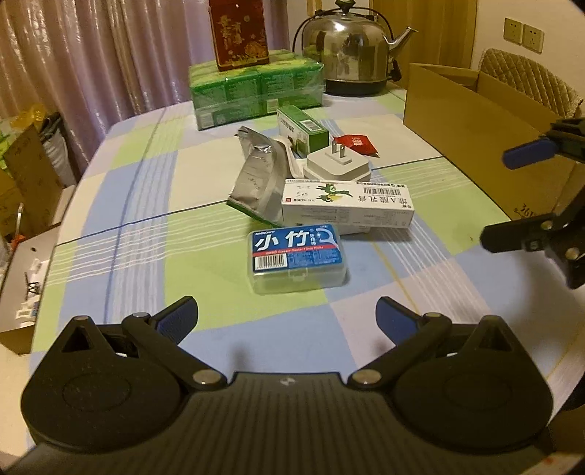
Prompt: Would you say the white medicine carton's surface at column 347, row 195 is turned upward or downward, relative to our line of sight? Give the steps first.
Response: Normal (right, down, forward): [-0.04, -0.64, -0.76]
Result: upward

